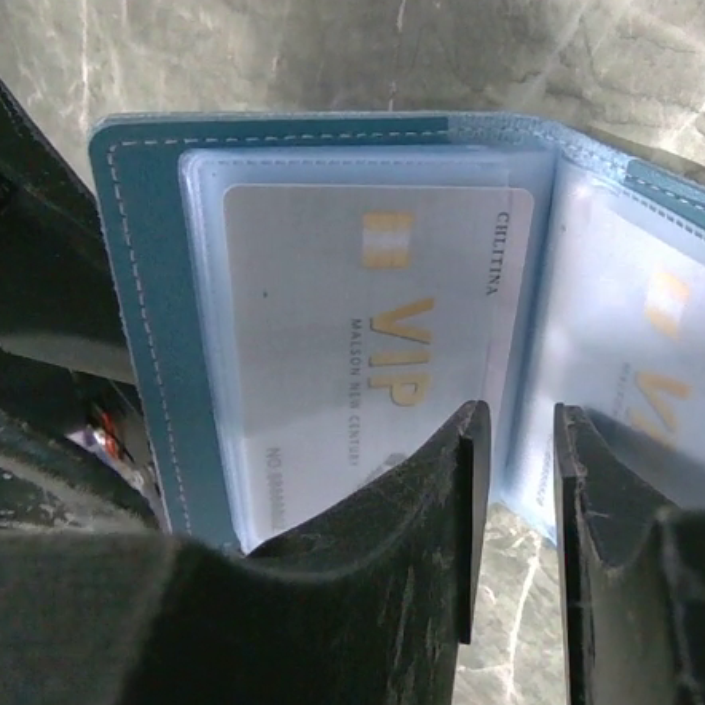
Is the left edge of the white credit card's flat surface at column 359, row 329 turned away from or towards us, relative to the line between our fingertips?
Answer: towards us
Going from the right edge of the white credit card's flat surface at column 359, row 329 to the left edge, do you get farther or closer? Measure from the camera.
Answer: closer
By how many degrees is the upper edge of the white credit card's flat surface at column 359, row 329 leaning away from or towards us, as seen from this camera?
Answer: 35° towards us
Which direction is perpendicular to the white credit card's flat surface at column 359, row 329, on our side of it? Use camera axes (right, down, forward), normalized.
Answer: (0.18, 0.59, -0.79)
